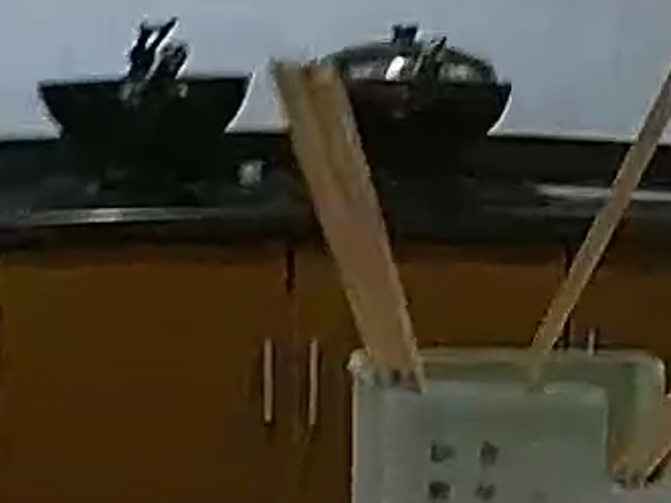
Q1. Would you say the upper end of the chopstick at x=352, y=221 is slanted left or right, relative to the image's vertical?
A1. Left

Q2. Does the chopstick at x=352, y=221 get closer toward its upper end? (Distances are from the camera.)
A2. Yes

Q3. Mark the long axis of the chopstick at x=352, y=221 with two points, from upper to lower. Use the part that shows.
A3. x=296, y=56 and x=404, y=388

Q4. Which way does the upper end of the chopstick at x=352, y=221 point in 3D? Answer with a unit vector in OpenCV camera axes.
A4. [-0.28, -0.89, -0.37]

